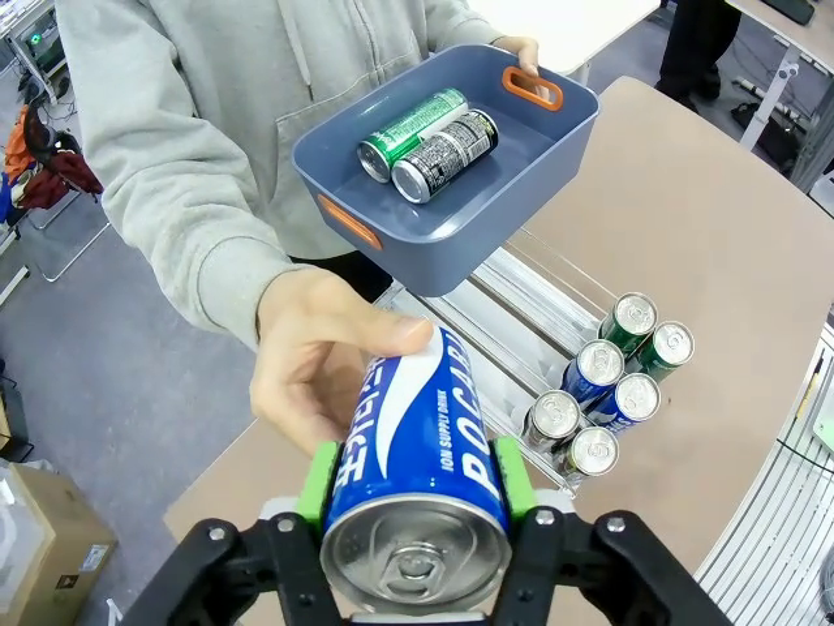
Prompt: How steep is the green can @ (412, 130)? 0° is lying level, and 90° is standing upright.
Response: 0°

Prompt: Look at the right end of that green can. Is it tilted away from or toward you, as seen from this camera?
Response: away

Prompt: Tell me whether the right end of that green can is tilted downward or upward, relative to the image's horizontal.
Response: up

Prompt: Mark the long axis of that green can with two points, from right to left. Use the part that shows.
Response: (463, 94) and (362, 166)

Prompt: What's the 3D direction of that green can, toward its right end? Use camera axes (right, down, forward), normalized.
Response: [0.72, -0.66, 0.22]

